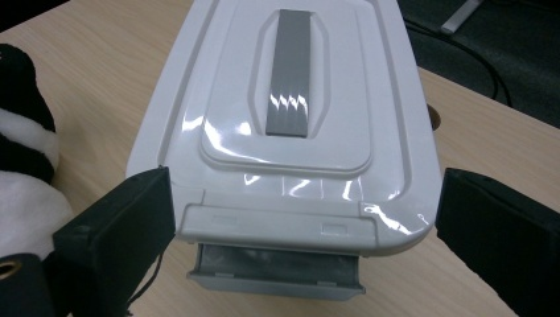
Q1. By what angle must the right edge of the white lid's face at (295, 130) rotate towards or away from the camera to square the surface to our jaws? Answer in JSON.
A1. {"turn": "none", "degrees": 0}

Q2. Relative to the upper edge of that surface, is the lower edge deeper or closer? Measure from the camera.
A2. closer

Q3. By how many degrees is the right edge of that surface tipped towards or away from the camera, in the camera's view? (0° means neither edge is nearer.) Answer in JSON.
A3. {"direction": "away", "degrees": 3}

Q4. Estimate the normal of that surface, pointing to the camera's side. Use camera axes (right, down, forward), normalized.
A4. [0.00, -0.50, -0.87]

